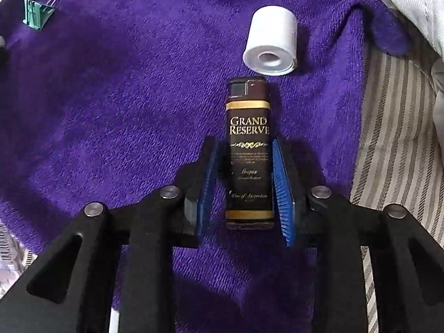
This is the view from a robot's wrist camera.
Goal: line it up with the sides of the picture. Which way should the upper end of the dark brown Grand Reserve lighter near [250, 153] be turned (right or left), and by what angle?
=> turn it right by 2°
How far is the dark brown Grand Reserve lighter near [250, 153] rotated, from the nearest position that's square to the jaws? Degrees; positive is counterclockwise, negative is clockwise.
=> 3
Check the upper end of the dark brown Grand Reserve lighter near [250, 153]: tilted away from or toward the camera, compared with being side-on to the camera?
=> away
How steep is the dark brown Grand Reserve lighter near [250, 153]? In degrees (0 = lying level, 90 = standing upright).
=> 1°
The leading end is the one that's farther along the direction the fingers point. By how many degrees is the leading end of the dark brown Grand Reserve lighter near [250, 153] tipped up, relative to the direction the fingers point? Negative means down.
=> 46
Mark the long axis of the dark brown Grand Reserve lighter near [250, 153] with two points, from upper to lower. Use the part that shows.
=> [246, 76] and [252, 229]
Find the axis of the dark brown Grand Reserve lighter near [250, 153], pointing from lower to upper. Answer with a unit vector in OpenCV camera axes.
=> x=0.00, y=-0.99, z=0.16
